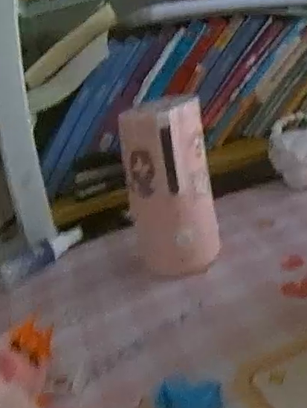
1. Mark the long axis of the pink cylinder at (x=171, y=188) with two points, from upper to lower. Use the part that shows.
(x=161, y=99) and (x=187, y=276)
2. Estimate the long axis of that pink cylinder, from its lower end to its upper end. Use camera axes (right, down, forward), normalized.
[-0.20, -0.93, -0.29]
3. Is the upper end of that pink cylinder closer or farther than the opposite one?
closer
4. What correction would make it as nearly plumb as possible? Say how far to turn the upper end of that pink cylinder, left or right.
turn it left by 2°
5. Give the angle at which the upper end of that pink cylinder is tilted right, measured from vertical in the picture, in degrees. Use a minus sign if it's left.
-8
